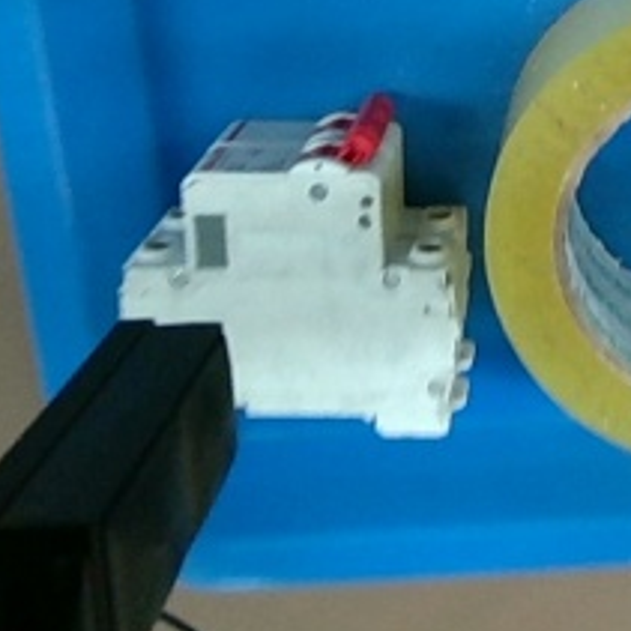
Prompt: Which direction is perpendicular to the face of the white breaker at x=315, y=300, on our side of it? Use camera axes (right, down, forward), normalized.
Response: (-0.14, 0.44, -0.89)

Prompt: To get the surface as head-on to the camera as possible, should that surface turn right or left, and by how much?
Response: turn it right by 9°

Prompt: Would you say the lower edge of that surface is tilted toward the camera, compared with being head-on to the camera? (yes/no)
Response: no

